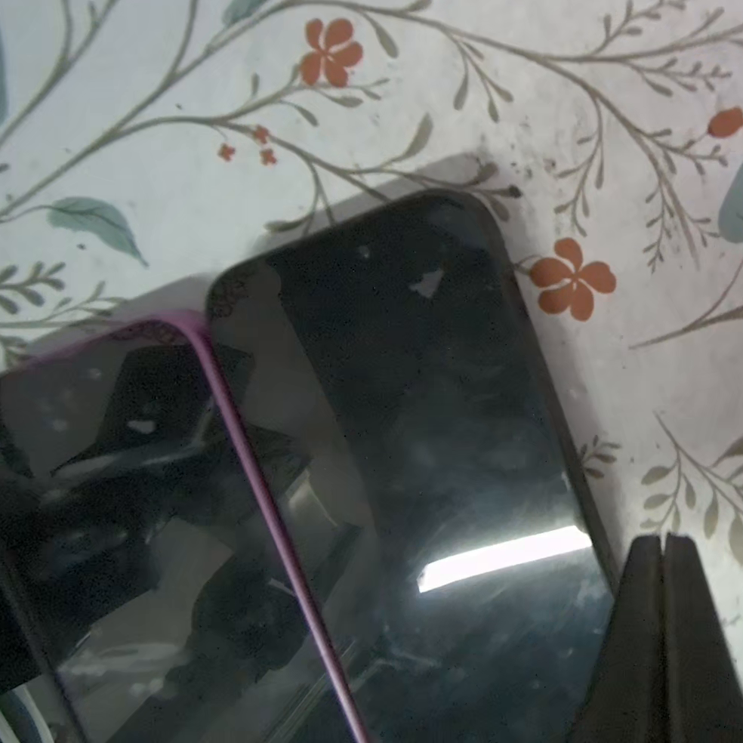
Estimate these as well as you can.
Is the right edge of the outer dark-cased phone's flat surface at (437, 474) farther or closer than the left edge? closer
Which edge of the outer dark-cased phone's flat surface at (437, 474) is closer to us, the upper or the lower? the upper edge
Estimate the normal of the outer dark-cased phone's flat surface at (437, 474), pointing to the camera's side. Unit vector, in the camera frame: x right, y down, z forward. (-0.54, 0.25, -0.80)
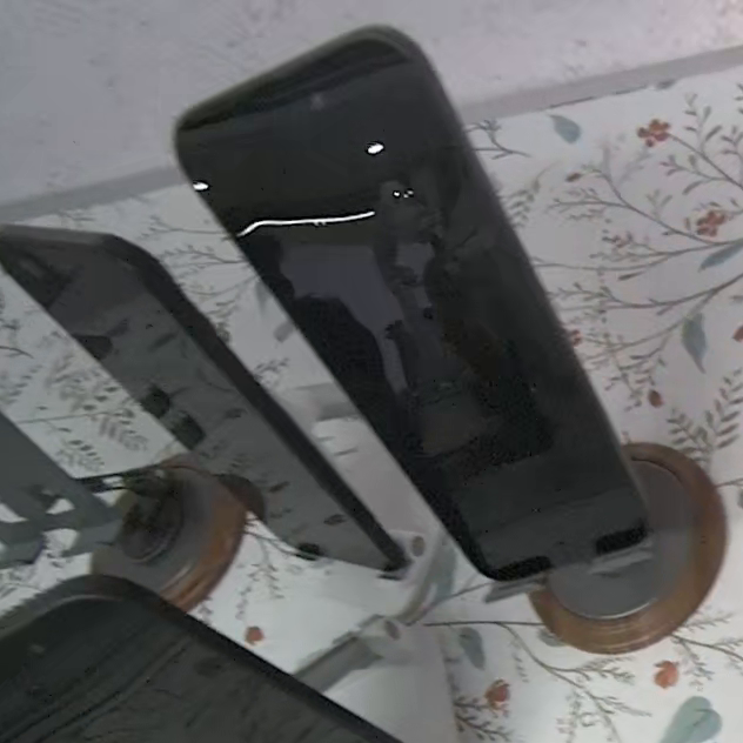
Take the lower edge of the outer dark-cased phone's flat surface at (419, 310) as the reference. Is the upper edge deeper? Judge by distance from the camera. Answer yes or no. no
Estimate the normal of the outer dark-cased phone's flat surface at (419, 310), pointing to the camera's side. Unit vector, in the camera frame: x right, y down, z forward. (-0.32, 0.50, -0.80)
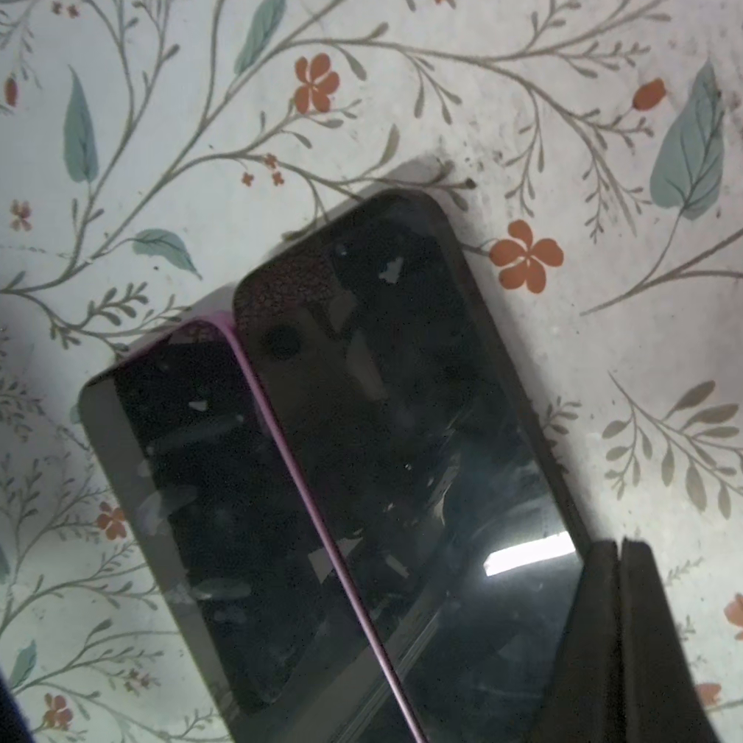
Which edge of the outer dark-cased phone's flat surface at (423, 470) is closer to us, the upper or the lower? the upper edge
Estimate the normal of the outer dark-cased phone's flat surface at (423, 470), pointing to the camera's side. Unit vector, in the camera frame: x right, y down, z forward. (-0.61, 0.26, -0.75)
